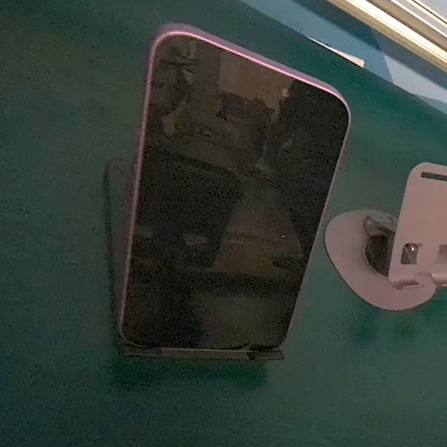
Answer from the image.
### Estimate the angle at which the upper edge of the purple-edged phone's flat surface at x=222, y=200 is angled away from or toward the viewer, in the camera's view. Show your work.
Normal (right, down, forward): x=0.06, y=0.51, z=-0.86
Result: toward by 29°

